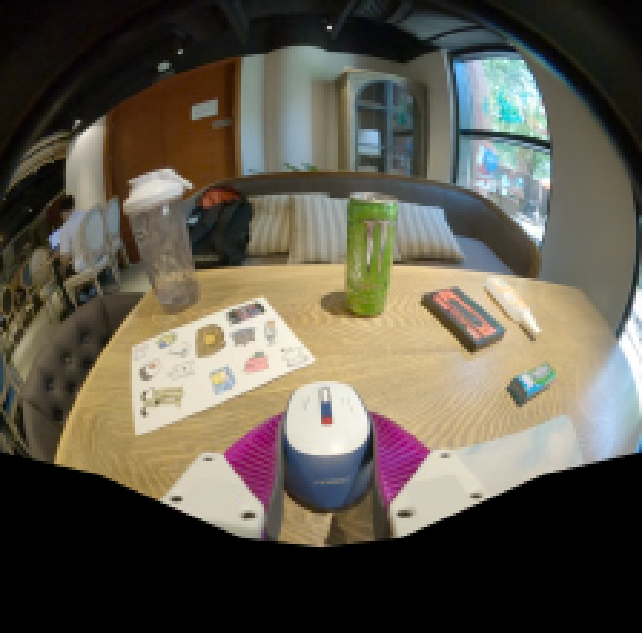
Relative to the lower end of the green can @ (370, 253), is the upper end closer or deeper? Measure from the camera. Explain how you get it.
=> Ends: upper (374, 193); lower (364, 314)
Axis, lower to upper (right, down, forward): [-0.01, -0.81, -0.59]
Result: closer
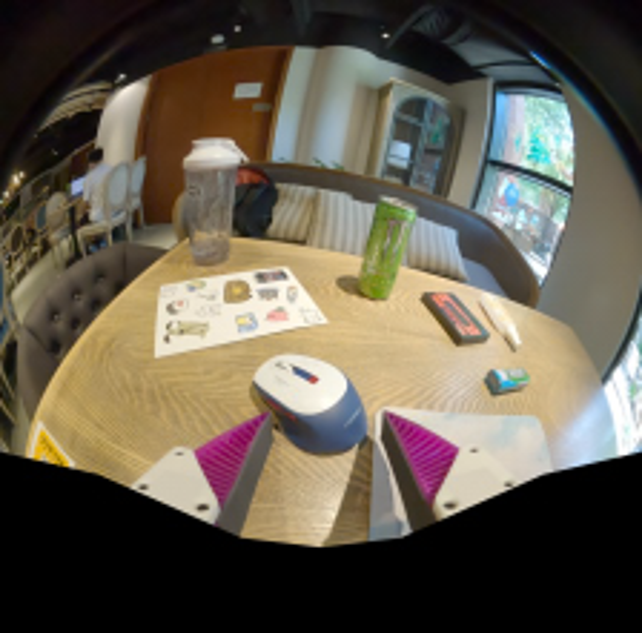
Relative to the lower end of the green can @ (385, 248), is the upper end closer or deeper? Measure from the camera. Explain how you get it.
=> Ends: upper (399, 199); lower (370, 297)
Axis, lower to upper (right, down, forward): [0.17, -0.79, -0.59]
Result: closer
